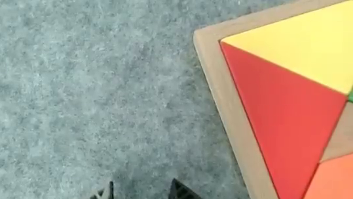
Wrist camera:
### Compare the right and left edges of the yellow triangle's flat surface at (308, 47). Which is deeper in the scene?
the right edge

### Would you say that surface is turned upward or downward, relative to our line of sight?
up

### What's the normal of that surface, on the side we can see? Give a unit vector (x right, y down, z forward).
x=0.09, y=-0.30, z=-0.95

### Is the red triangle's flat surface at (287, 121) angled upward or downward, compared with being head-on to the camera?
up

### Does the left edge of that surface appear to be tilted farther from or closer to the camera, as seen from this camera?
closer

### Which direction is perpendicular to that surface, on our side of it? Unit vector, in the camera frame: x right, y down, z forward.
x=0.10, y=-0.31, z=-0.95

